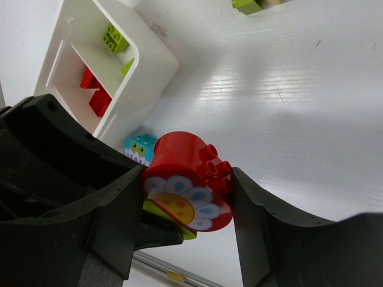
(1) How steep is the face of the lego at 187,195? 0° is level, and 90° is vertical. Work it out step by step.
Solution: Normal (right, down, forward): (-0.15, 0.54, -0.83)
Up: (-0.53, 0.21, -0.82)
Result: 29 degrees
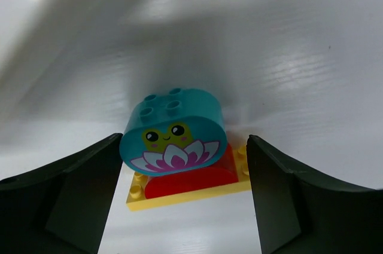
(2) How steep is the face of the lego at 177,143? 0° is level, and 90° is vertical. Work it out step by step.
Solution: Normal (right, down, forward): (0.02, 0.49, -0.87)
Up: (-0.01, 0.58, -0.82)
Result: 6 degrees
